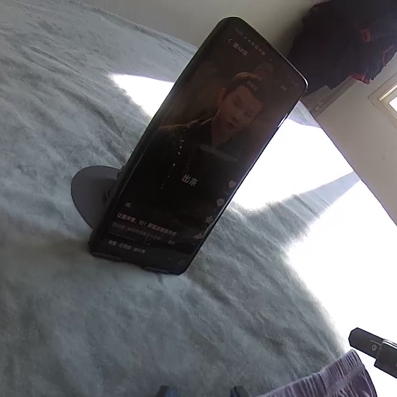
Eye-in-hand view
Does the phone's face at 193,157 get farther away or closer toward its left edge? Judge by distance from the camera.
Closer.

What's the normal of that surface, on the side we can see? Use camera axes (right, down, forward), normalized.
[0.45, 0.39, -0.80]

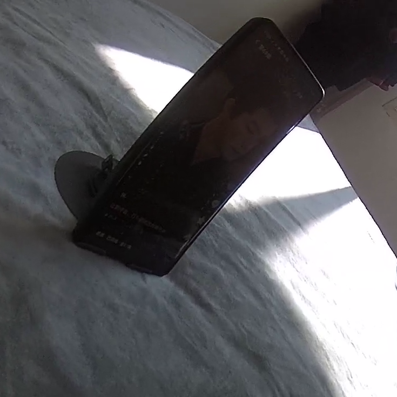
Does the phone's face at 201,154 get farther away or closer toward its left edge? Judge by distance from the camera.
Closer.

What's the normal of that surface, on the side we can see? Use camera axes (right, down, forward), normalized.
[0.47, 0.43, -0.77]

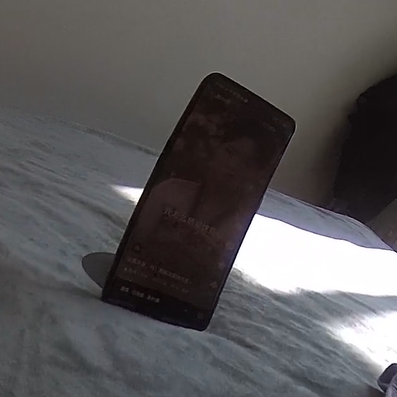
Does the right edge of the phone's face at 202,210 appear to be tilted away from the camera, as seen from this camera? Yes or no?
Yes.

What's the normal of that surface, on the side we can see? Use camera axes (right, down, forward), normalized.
[0.38, -0.07, -0.92]

